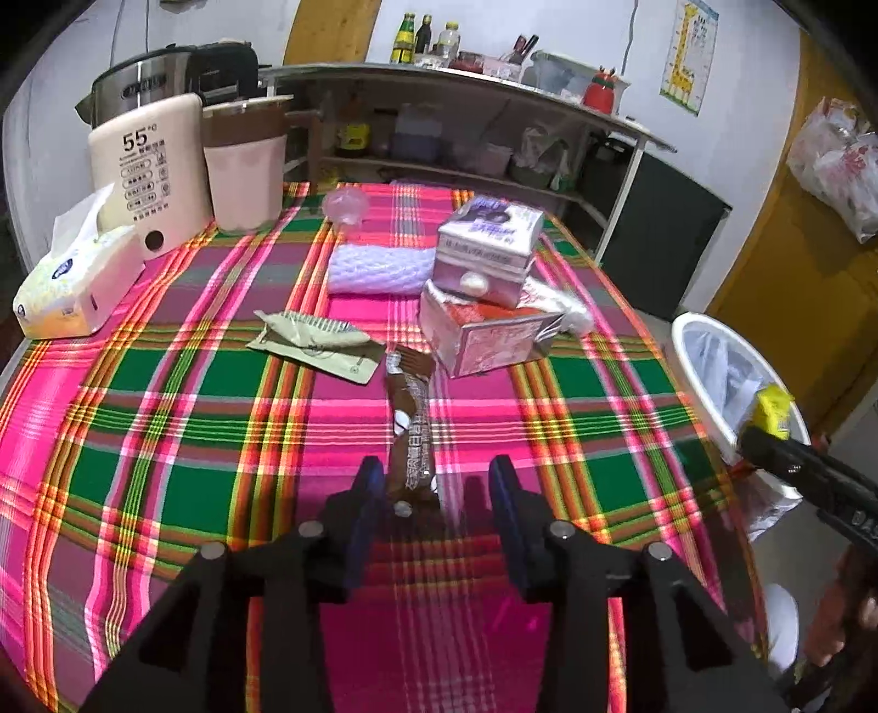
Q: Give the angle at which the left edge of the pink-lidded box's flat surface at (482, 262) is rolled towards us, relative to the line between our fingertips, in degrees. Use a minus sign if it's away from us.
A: -21
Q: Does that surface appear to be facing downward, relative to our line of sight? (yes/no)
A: Yes
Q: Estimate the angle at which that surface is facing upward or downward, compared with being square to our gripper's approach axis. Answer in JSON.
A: {"direction": "down", "degrees": 29}
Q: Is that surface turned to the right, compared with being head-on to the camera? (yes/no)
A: No
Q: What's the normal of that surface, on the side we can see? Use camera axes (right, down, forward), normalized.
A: x=-0.35, y=0.60, z=-0.72
